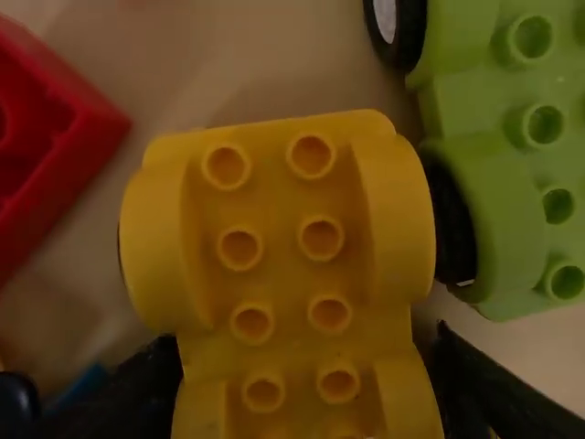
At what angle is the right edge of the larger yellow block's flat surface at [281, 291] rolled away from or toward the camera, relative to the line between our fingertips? away from the camera by 2 degrees
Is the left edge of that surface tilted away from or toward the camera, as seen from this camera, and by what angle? away from the camera by 1 degree
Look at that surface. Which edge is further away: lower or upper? the lower edge
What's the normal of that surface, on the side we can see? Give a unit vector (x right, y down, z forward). [0.00, 0.14, -0.99]
